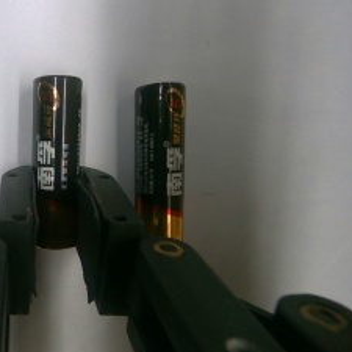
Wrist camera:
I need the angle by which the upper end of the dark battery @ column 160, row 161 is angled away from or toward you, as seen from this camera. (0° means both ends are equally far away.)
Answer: 2° toward
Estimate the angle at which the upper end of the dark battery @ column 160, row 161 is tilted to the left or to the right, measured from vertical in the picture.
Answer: 0°
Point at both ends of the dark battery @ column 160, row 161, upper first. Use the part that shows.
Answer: column 160, row 82 and column 160, row 237
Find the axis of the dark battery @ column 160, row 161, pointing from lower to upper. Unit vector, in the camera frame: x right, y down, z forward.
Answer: (0.00, -1.00, -0.07)
